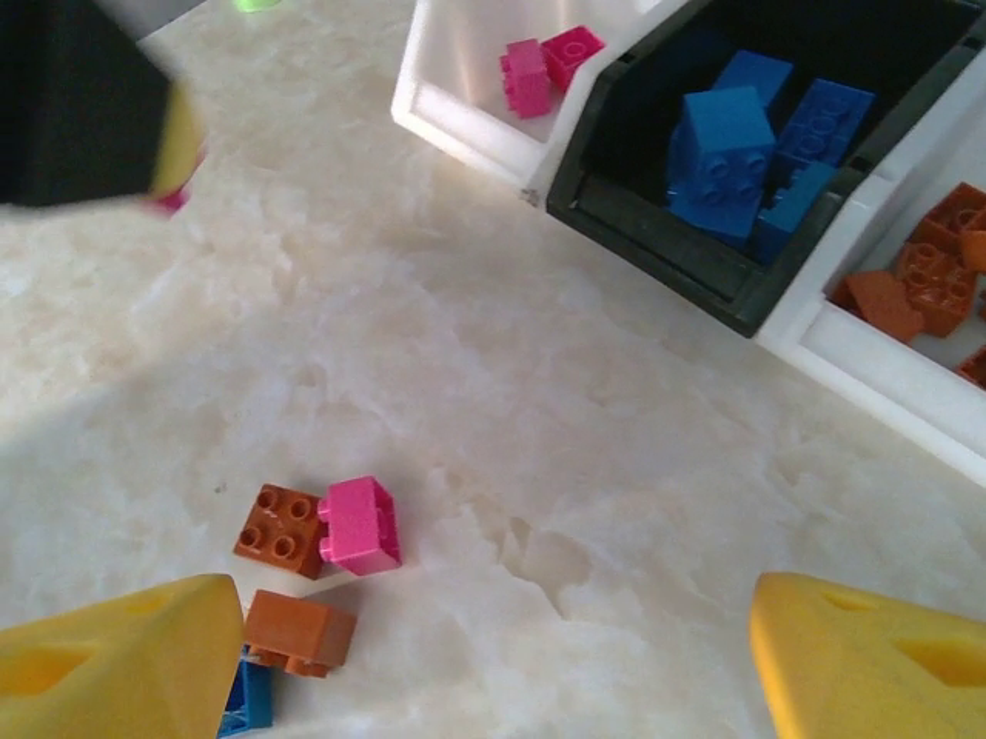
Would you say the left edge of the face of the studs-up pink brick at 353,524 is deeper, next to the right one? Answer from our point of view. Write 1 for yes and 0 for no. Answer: 1
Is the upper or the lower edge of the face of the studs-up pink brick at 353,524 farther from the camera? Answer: Upper
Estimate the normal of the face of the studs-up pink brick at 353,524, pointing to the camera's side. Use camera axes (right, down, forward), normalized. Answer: [-0.11, -0.48, -0.87]
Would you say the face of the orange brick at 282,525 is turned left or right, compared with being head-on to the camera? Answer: Left
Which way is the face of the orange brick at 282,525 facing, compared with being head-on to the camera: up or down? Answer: Up
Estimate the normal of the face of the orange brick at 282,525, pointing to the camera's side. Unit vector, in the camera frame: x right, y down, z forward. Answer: [-0.11, -0.48, -0.87]
